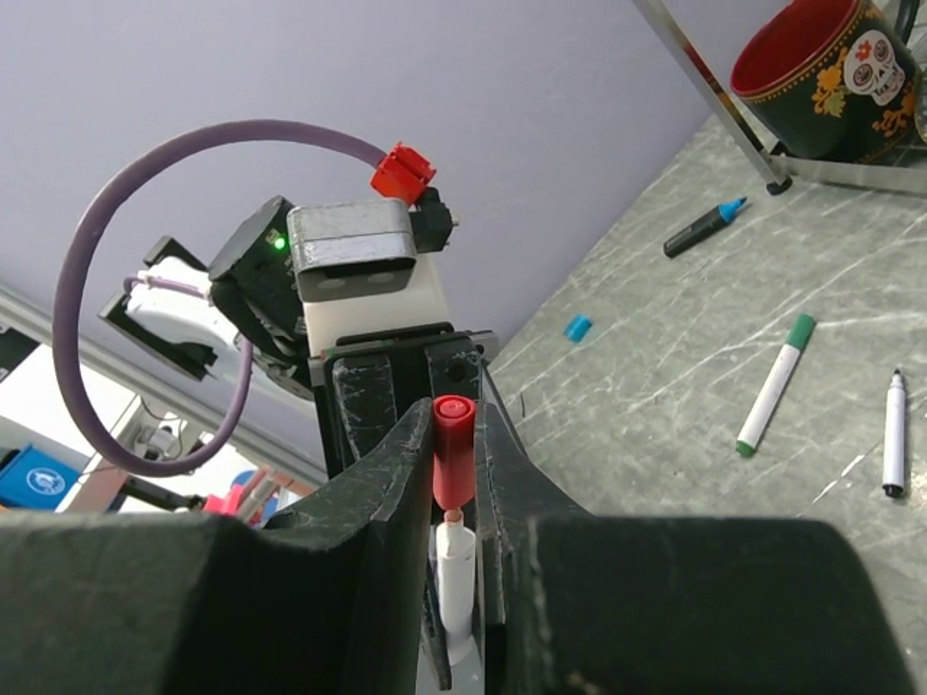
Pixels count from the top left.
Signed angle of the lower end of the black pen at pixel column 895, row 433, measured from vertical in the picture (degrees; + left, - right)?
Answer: 2
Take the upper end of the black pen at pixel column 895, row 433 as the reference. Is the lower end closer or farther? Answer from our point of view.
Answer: closer
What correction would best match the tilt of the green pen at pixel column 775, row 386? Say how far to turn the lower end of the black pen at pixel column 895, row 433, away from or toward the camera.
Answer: turn it 9° away from the camera
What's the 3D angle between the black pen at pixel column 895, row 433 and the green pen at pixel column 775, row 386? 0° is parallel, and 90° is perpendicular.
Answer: 17°
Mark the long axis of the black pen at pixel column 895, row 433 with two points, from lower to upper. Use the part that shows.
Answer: column 892, row 497 and column 897, row 369
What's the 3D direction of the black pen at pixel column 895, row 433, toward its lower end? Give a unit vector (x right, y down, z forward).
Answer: x=-0.40, y=0.79, z=-0.47
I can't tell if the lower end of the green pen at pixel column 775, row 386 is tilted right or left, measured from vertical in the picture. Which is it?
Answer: left
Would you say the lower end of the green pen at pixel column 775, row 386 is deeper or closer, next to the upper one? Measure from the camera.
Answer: closer
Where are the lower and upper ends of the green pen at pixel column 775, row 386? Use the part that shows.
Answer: column 742, row 455 and column 808, row 315
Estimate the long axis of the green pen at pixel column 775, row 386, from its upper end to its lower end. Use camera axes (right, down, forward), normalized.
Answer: x=-0.52, y=0.83, z=-0.19
